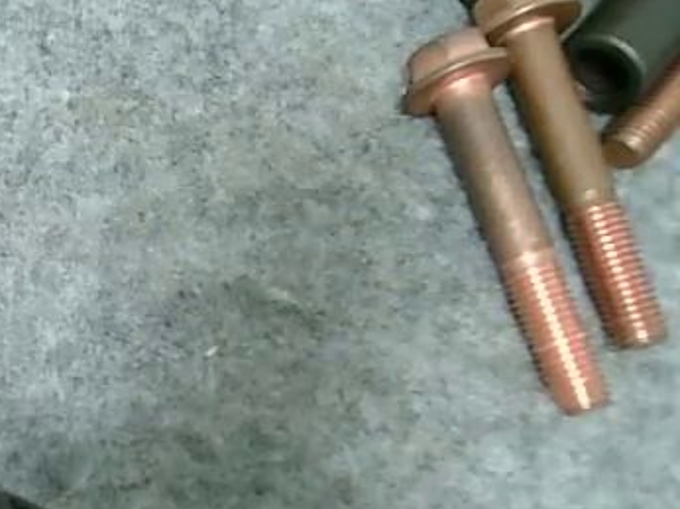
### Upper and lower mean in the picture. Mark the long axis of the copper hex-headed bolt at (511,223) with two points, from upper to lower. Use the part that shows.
(440,39) and (584,410)

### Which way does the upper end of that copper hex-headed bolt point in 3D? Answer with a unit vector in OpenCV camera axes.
[-0.31, -0.92, 0.24]

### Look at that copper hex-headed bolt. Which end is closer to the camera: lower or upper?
lower

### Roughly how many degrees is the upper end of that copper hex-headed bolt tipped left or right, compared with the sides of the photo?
left by 21 degrees

